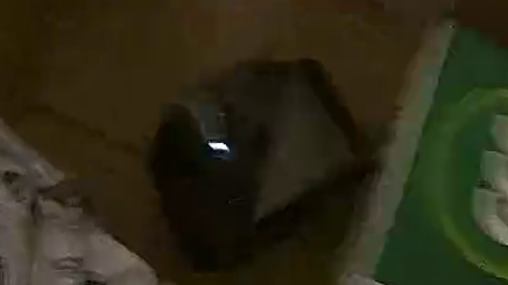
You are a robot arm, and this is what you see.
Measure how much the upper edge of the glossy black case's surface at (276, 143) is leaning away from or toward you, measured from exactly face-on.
13° away from me

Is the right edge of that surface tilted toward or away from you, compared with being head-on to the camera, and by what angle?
2° away from me

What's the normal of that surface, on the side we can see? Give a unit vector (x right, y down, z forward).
x=0.01, y=-0.22, z=-0.97

